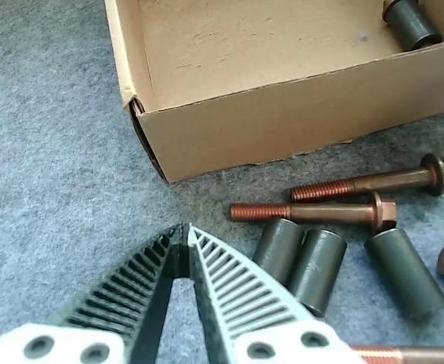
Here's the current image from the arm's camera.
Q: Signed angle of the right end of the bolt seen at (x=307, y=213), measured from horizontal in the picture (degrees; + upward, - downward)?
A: -1
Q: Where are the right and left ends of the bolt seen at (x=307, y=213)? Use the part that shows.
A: (x=397, y=215) and (x=229, y=211)
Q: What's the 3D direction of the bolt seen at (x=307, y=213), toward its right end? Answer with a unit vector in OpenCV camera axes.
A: x=0.97, y=-0.01, z=-0.23
